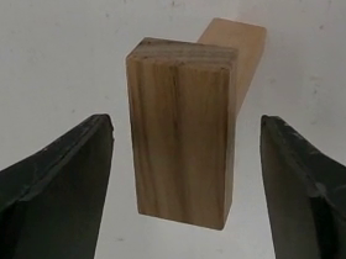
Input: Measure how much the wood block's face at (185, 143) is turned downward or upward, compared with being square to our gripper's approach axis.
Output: 23 degrees up
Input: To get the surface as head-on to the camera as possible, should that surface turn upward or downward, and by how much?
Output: Turn it 37 degrees up
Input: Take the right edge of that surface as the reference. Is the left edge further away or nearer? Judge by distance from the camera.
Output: Further away
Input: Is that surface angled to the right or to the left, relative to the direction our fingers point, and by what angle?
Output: 12 degrees left
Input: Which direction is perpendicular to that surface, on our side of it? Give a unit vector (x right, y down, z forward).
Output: [-0.24, 0.56, -0.79]
